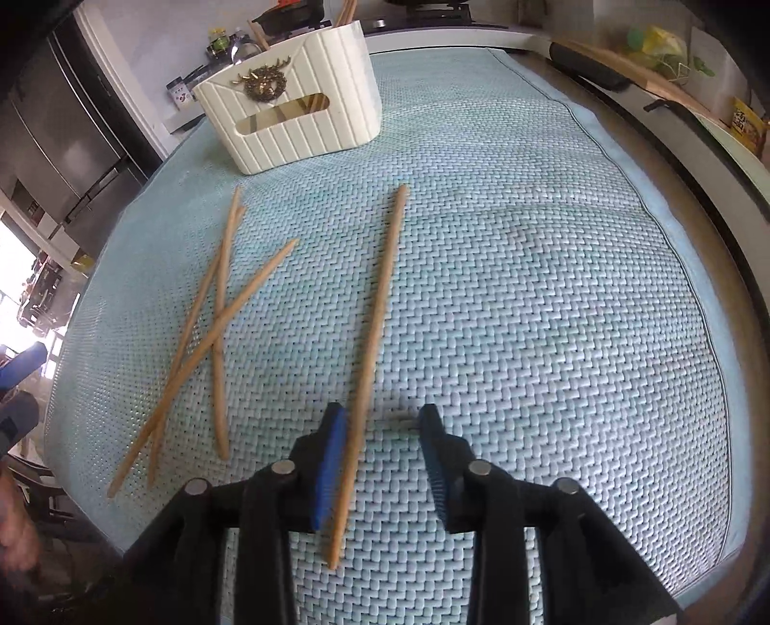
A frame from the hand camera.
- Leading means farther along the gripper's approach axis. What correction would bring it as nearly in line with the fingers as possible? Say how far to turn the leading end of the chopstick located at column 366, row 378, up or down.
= Turn it 51 deg down.
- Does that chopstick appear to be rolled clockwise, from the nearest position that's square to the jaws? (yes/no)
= Yes.
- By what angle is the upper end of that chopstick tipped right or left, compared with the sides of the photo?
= 10 deg right.
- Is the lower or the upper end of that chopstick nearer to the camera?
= Lower.
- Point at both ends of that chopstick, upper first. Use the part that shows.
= column 403, row 184 and column 332, row 569
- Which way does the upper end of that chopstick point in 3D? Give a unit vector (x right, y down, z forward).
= [0.15, -0.87, 0.47]
